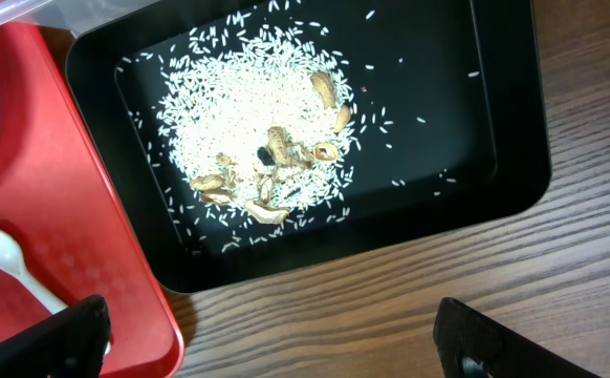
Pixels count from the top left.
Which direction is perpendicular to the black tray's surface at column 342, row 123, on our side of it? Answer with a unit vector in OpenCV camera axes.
[0.00, 0.27, -0.96]
